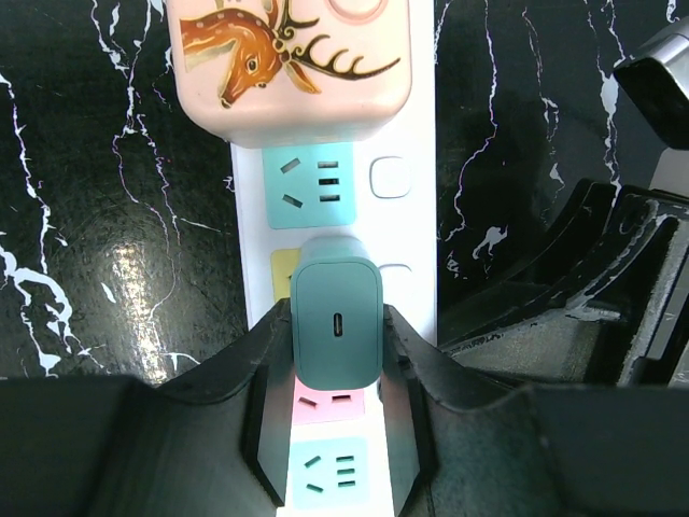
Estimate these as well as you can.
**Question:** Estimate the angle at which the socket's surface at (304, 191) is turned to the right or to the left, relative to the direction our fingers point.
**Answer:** 4° right

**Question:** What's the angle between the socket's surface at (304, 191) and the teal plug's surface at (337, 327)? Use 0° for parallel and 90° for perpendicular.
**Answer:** 4°

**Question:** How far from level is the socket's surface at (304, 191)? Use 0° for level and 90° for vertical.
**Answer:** 9°

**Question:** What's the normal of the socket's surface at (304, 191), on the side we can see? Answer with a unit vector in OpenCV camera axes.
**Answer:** x=0.06, y=0.18, z=-0.98

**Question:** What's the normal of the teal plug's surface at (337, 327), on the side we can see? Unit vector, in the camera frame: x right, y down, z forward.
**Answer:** x=-0.01, y=0.17, z=-0.98

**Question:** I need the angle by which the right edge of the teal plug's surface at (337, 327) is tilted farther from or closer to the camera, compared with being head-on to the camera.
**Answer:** 2° closer

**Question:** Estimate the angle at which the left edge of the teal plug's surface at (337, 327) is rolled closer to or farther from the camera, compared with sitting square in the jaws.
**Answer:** 1° farther

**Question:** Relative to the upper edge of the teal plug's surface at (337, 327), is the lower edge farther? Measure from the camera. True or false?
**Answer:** true

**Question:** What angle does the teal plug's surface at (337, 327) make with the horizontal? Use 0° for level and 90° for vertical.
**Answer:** 13°

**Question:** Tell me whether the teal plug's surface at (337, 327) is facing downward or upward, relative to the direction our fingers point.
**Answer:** up

